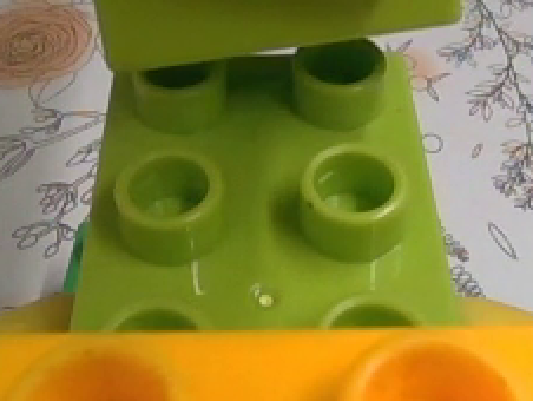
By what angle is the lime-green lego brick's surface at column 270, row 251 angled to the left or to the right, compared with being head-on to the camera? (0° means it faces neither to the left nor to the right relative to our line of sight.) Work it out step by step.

Normal (right, down, forward): [-0.02, -0.59, -0.81]
Result: To the left by 1 degree

